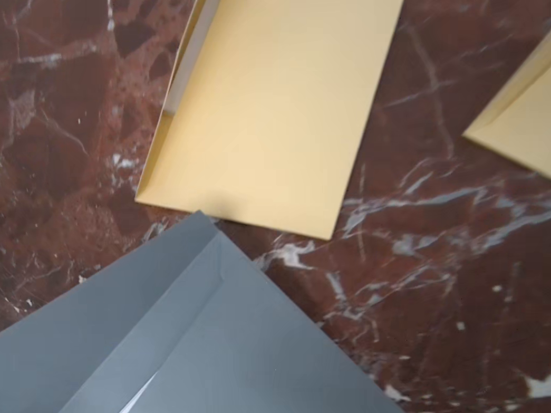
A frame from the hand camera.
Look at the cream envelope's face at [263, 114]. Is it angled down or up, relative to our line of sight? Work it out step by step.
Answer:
Normal (right, down, forward): x=-0.13, y=-0.38, z=-0.92
Result: up
